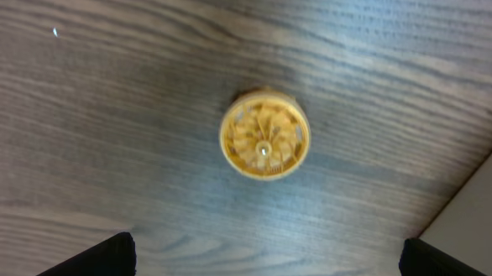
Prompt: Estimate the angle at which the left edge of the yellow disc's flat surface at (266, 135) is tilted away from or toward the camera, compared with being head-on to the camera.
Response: Away by 1 degree

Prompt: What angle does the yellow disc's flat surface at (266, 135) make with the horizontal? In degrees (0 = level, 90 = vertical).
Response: 2 degrees

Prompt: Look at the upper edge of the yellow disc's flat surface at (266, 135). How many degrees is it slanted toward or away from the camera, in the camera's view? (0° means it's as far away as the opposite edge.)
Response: Toward by 20 degrees

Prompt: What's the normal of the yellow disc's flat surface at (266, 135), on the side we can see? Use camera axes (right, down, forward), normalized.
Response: [-0.09, 0.34, -0.94]

